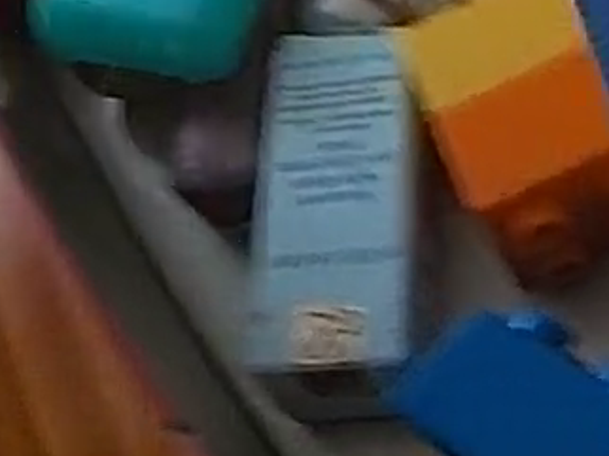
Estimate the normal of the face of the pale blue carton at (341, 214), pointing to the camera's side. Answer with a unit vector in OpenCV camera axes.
(-0.30, -0.42, -0.85)

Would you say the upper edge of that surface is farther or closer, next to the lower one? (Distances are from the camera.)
Farther

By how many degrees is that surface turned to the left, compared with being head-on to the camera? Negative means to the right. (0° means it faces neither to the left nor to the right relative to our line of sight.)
18

